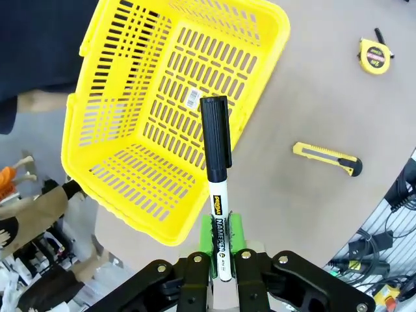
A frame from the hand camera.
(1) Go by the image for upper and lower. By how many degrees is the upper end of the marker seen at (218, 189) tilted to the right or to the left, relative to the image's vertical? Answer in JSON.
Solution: {"direction": "left", "degrees": 3}
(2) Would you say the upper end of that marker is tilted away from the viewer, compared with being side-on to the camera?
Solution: no
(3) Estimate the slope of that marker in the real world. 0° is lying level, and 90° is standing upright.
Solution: 7 deg
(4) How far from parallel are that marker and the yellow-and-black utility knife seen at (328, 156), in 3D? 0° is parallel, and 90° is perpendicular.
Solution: 72 deg
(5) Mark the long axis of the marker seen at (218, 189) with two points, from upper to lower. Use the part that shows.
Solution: (213, 97) and (223, 281)
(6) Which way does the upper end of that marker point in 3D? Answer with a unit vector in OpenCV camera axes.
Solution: (-0.07, -0.99, -0.16)
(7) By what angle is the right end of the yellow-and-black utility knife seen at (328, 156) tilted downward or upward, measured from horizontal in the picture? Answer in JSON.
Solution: {"direction": "down", "degrees": 18}
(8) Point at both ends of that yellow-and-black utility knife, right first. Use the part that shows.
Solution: (362, 168) and (293, 145)
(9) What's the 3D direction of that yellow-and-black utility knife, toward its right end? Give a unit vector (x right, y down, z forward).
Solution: (0.92, 0.29, -0.27)
